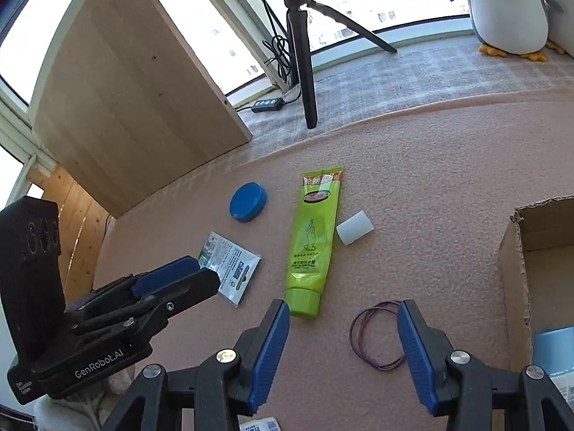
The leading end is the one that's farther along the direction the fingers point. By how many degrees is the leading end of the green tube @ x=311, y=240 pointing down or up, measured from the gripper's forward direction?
45° up.

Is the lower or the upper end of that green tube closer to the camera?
Lower.

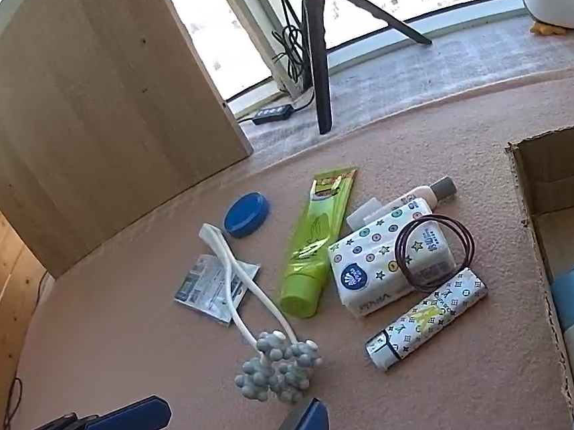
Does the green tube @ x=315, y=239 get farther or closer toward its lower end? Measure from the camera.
Closer.

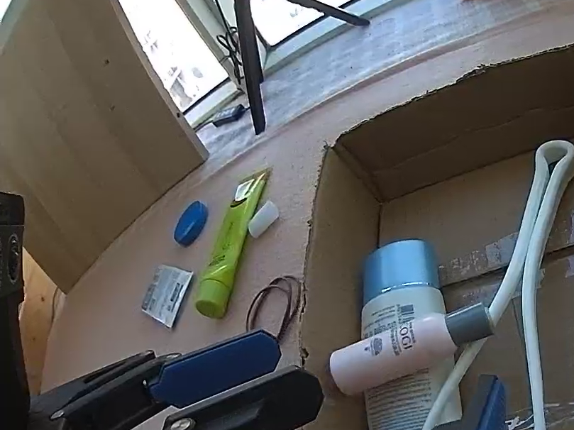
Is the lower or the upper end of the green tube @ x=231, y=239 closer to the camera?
Lower.

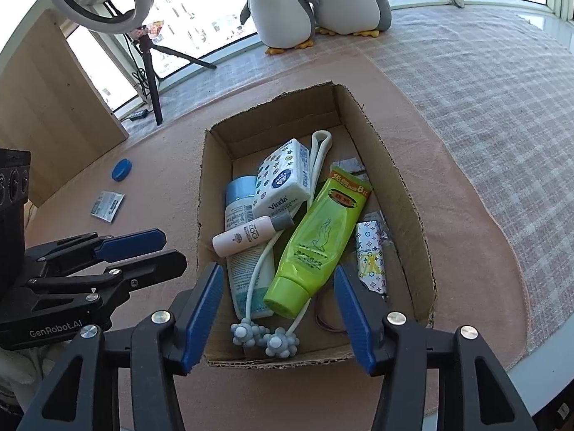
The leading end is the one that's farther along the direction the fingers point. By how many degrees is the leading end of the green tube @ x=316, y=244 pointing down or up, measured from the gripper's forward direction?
30° up.

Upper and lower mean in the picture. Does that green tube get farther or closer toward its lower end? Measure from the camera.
Closer.

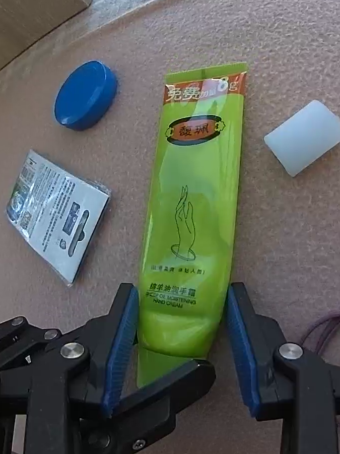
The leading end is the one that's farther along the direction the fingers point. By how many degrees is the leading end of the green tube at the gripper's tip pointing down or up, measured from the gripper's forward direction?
61° up.

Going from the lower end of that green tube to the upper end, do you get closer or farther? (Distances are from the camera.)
Farther.

